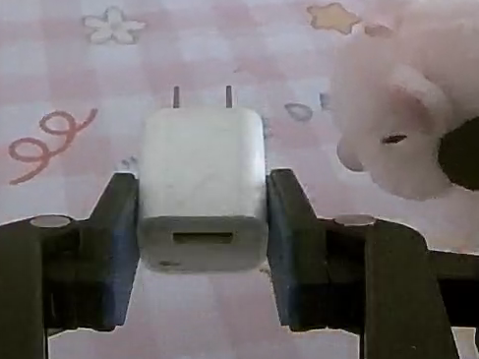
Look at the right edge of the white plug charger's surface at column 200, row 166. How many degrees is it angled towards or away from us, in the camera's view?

towards by 4 degrees

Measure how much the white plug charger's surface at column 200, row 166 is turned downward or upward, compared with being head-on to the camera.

up by 42 degrees

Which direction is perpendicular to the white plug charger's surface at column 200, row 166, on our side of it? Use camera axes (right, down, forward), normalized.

(-0.01, -0.66, -0.75)

